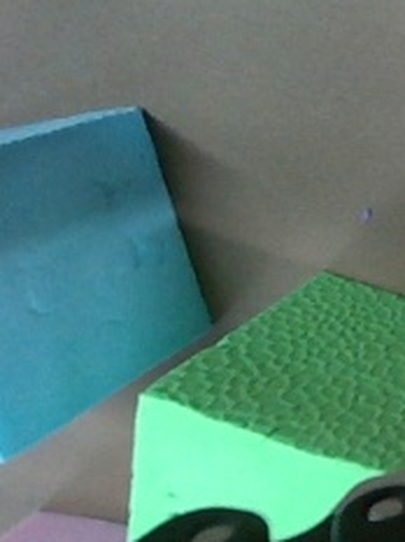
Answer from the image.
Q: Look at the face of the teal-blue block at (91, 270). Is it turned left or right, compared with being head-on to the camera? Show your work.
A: Normal (right, down, forward): x=0.74, y=-0.08, z=-0.67
Result: right
